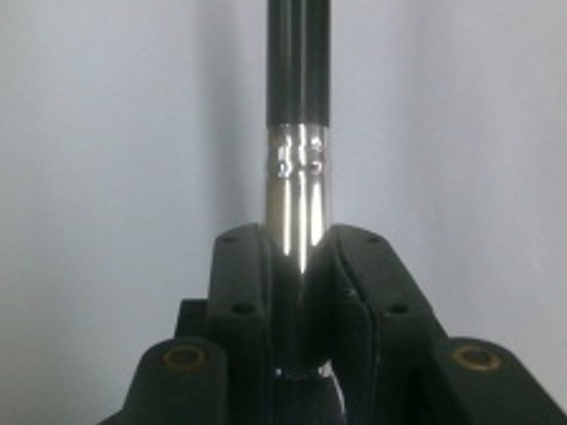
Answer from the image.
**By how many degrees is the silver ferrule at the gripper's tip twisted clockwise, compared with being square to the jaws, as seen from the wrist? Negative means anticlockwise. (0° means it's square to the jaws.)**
4

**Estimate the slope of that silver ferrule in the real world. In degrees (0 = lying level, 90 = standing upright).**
23 deg

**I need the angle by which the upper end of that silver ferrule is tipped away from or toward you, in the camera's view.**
7 deg toward

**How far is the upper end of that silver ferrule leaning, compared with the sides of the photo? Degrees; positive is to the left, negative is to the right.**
-5

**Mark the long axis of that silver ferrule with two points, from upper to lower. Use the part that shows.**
(305,124) and (293,271)

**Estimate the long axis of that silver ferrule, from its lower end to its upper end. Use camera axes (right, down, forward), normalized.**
(0.08, -0.99, -0.15)

